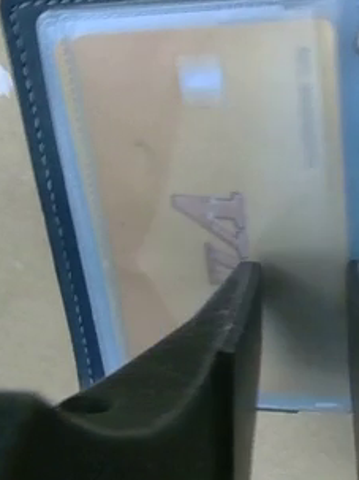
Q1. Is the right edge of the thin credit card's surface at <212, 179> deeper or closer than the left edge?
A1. Closer.

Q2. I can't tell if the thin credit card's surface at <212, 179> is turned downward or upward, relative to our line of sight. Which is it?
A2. Downward.

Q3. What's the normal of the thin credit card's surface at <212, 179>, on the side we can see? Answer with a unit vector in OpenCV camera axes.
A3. [-0.39, 0.34, -0.86]

